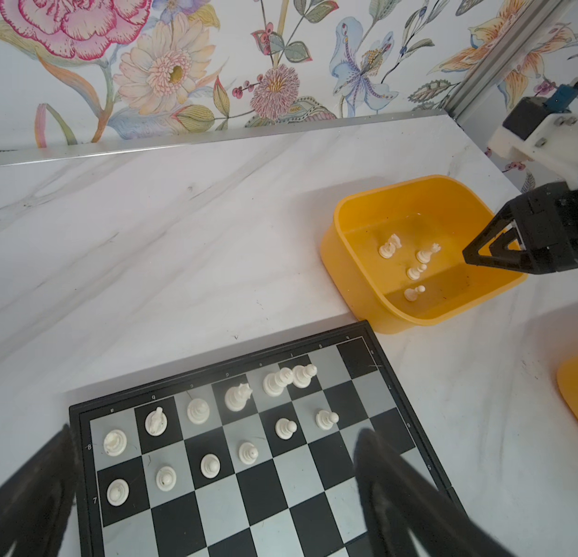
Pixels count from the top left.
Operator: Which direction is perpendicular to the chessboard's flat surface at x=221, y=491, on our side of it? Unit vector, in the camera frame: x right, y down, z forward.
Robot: x=0.37, y=-0.48, z=-0.80
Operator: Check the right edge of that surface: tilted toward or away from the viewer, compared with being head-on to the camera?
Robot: away from the viewer
